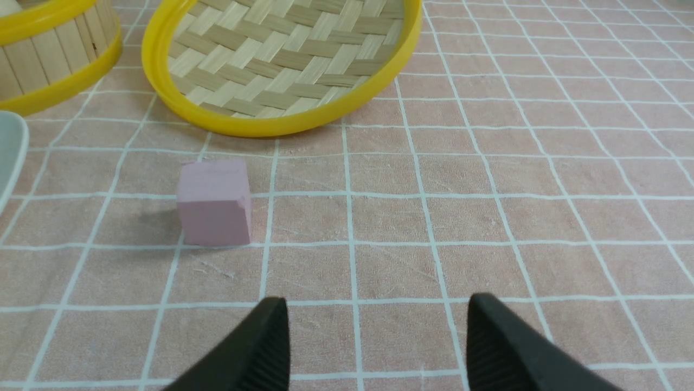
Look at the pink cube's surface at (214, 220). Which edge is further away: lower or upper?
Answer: lower
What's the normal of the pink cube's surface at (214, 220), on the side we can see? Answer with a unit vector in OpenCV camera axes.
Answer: (0.08, 0.66, -0.75)
